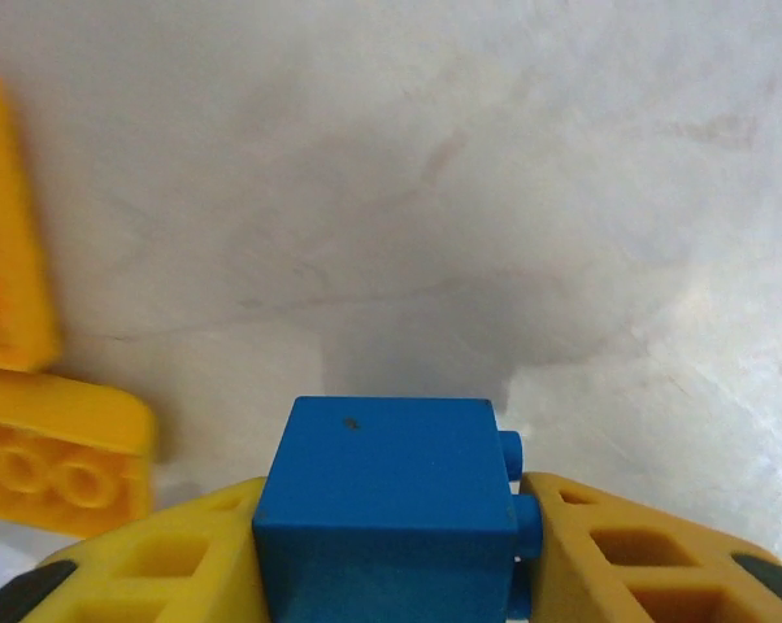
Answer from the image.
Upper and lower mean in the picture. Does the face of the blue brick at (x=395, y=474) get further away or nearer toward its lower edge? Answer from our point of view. nearer
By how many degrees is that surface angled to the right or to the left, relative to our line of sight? 0 degrees
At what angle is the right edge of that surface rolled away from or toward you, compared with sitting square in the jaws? 1 degree away
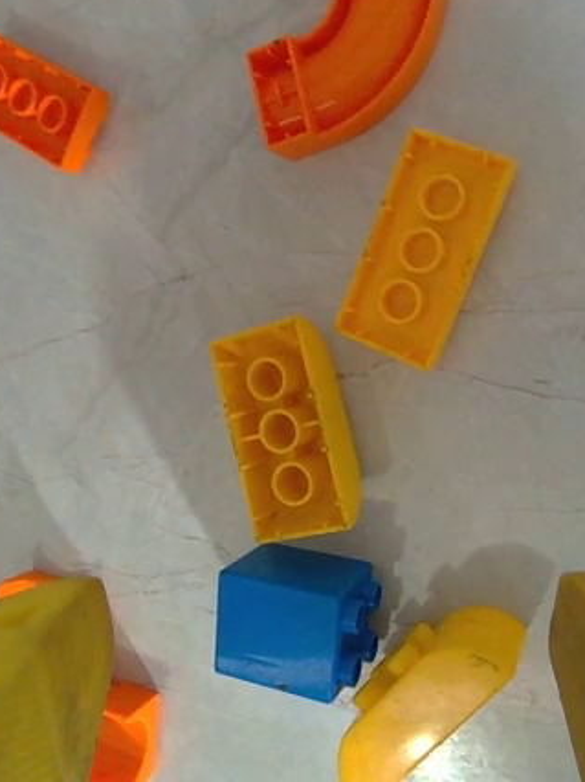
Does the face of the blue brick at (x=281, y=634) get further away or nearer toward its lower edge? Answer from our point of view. further away
